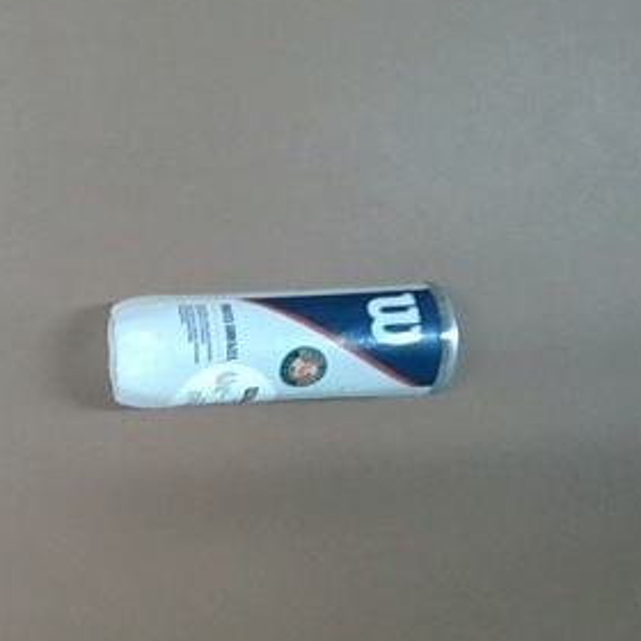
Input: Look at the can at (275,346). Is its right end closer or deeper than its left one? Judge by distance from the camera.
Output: deeper
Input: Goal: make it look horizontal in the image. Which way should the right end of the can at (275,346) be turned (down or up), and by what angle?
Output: turn it down by 2 degrees
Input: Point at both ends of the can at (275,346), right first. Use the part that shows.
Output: (459,340) and (109,352)
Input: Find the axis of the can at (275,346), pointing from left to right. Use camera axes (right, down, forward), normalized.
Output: x=0.96, y=-0.03, z=0.29
